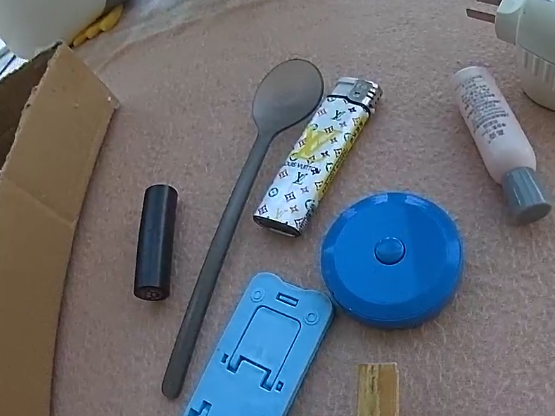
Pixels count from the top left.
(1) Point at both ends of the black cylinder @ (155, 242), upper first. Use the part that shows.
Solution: (163, 184) and (150, 301)
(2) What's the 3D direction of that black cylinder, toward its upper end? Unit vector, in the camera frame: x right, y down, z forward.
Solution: x=-0.01, y=-0.85, z=0.53
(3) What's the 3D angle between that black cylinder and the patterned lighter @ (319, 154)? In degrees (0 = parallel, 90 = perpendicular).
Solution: 30°
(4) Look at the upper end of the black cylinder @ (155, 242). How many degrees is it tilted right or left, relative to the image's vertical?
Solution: right by 7°
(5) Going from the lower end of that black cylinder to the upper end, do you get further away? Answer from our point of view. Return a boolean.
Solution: true
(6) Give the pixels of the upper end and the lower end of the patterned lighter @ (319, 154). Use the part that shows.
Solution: (367, 78) and (275, 232)
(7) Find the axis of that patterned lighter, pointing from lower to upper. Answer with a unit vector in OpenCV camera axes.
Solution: x=0.46, y=-0.83, z=0.32
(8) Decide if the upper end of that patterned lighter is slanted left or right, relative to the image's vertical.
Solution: right
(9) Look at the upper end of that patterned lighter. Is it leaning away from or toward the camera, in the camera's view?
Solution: away from the camera
